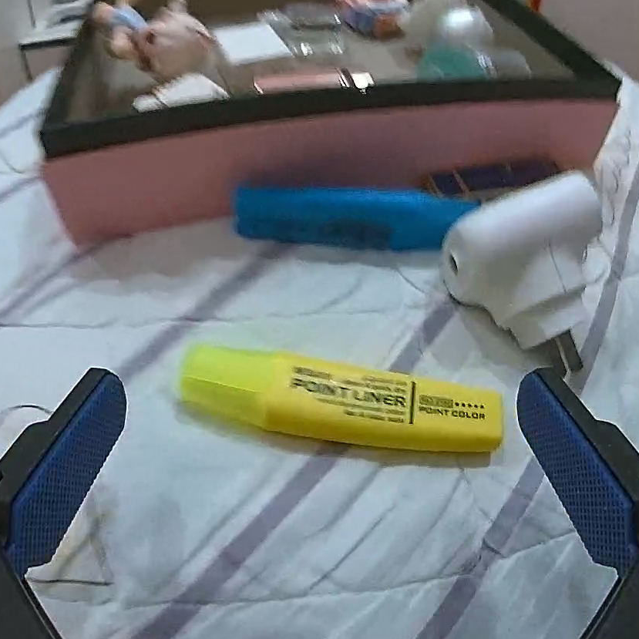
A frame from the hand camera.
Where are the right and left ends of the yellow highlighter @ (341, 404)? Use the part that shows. (504, 425) and (181, 370)
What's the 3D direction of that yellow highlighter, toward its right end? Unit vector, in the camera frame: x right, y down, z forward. [0.98, 0.18, -0.01]
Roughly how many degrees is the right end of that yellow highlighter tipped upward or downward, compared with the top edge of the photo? Downward by 10°.
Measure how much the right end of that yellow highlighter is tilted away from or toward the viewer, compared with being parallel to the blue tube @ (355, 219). Toward the viewer by 2°.
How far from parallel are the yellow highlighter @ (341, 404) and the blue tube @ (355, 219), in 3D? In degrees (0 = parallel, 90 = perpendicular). 9°.
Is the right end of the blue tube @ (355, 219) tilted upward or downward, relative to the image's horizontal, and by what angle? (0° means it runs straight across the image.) Downward by 3°.
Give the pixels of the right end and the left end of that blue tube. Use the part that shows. (477, 226) and (233, 212)
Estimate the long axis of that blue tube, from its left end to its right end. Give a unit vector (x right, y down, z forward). [1.00, 0.04, 0.04]
